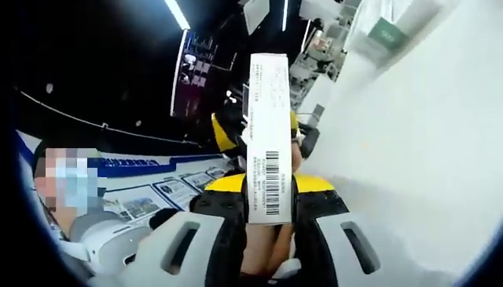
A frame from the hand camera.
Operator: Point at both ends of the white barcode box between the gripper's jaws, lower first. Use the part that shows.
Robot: (269,223) and (268,53)
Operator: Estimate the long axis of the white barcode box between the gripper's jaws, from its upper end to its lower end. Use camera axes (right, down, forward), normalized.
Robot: x=-0.02, y=0.99, z=-0.12
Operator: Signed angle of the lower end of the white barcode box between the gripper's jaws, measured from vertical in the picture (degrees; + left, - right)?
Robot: 0
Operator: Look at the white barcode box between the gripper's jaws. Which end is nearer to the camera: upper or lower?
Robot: Lower.
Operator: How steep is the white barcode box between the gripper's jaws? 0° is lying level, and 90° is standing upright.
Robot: 29 deg.
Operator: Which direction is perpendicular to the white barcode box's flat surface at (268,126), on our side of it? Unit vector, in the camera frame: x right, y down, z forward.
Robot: x=-0.09, y=-0.11, z=-0.99
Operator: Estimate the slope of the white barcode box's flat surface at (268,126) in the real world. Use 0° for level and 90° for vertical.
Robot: 90 deg.
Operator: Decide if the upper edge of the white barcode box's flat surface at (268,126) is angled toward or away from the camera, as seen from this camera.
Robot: Away.
